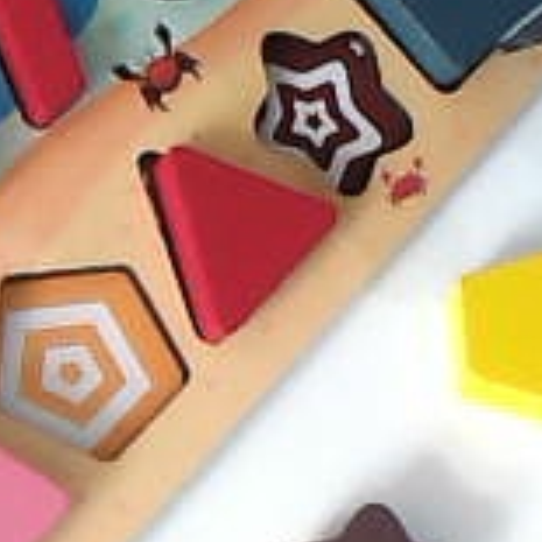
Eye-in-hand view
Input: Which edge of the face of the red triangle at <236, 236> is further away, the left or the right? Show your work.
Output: Normal (right, down, forward): [0.38, -0.27, -0.88]
Result: The right edge
